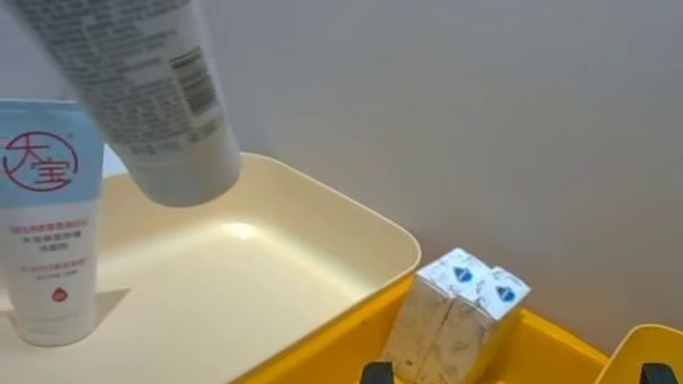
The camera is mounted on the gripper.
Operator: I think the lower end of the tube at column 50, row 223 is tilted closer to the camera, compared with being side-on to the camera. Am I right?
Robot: No
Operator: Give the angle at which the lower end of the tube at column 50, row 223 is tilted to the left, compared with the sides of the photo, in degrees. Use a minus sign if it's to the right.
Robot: -1
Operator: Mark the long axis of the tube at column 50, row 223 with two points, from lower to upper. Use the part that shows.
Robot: column 53, row 345 and column 47, row 99
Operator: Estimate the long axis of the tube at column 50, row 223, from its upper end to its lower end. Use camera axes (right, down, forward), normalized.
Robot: x=-0.17, y=0.94, z=0.31
